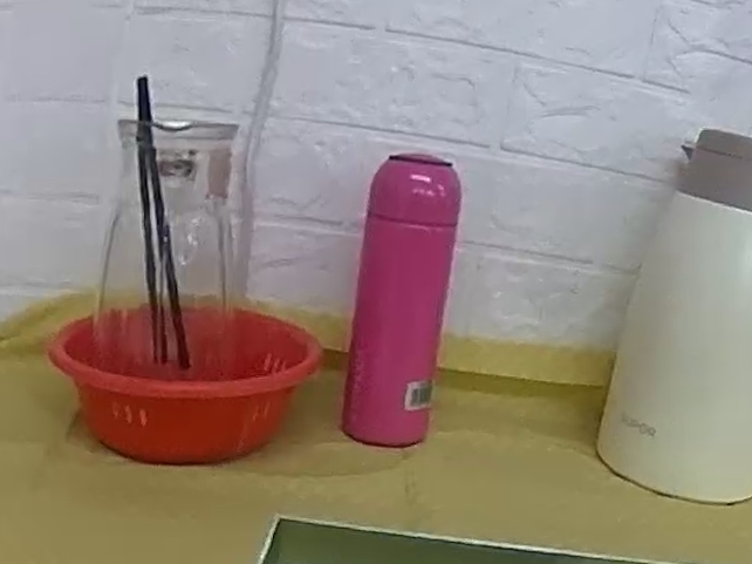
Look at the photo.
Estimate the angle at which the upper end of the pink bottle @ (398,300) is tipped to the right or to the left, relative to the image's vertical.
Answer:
right by 6 degrees
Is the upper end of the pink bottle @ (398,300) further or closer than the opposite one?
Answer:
closer
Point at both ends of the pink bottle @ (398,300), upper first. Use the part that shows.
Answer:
(416,153) and (383,447)
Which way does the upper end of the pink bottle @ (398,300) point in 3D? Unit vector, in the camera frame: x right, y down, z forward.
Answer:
x=0.10, y=-0.98, z=-0.17
